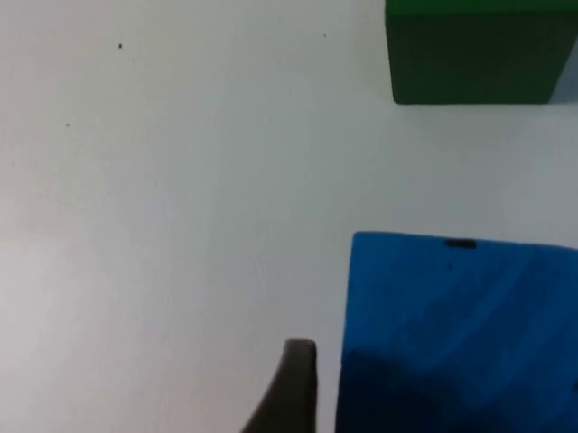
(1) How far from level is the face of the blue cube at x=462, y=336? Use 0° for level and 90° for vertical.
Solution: 2°
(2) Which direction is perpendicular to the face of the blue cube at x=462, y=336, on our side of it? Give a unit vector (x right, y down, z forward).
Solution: (-0.23, -0.33, -0.92)
